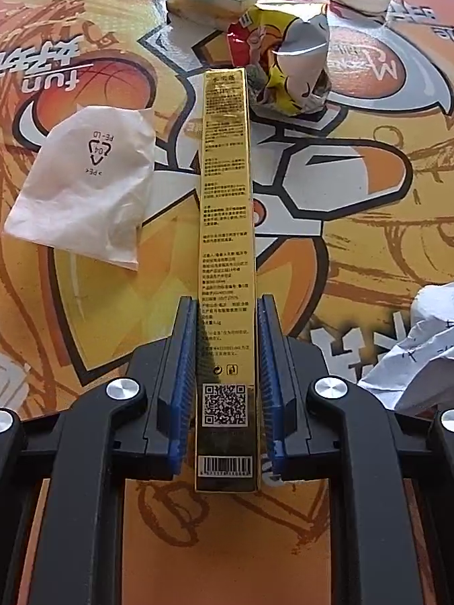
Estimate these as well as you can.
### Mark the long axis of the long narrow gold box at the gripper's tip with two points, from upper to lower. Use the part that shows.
(226, 68) and (224, 492)

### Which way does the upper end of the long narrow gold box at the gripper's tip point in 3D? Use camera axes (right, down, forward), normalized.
(0.00, -0.96, 0.29)

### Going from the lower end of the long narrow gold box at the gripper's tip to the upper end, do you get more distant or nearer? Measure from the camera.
More distant.

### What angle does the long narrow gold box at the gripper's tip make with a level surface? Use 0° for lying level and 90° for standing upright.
0°.

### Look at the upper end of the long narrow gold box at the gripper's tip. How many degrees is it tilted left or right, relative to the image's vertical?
0°.

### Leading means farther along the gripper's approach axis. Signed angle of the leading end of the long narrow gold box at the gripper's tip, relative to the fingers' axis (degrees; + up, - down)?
44

